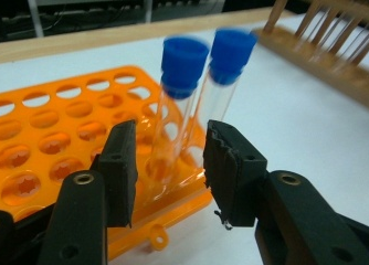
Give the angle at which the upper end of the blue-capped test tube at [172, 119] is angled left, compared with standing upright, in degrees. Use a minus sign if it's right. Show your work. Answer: Ends: upper [189, 37]; lower [155, 198]
Axis, lower to upper (right, down, forward): (0.19, -0.70, -0.68)
Up: (0.19, -0.70, -0.69)
Result: 0
